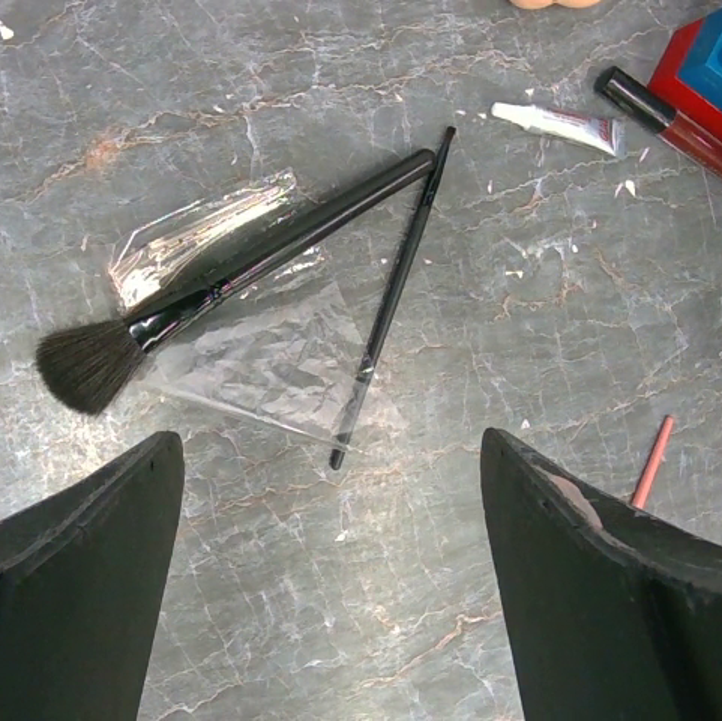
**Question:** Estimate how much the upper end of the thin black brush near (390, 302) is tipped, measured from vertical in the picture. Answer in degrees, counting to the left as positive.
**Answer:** -19

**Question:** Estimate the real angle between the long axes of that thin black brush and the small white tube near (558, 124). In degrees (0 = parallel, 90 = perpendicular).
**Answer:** 78°

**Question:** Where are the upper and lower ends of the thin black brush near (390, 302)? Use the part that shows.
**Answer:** (452, 126) and (331, 469)

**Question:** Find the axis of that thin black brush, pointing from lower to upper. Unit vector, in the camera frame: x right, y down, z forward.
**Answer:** (0.33, -0.94, -0.07)

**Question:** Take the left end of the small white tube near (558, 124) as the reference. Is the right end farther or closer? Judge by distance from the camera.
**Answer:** farther

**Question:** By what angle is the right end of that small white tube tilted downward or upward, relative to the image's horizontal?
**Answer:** 12° down

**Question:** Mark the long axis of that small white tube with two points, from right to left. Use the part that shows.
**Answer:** (629, 139) and (490, 109)

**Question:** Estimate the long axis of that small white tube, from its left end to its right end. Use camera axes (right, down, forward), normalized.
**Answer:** (0.96, 0.10, 0.27)

